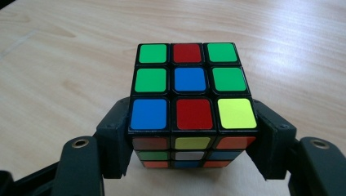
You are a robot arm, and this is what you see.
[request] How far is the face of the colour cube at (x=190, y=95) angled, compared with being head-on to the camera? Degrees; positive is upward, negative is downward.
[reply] 32
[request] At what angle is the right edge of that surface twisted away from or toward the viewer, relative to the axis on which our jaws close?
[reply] 1° toward the viewer
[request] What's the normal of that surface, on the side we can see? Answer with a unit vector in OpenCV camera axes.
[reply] x=-0.01, y=-0.52, z=-0.85
